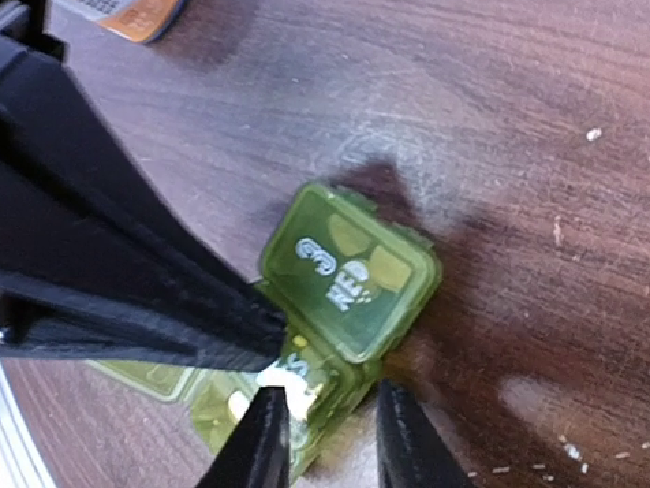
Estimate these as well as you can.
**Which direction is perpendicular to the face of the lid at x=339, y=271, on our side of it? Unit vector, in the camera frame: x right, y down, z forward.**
x=-0.52, y=-0.10, z=-0.85

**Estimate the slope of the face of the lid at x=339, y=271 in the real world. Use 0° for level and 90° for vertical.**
3 degrees

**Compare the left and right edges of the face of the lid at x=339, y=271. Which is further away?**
left

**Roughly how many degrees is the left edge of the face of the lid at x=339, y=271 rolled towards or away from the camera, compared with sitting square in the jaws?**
away by 30 degrees

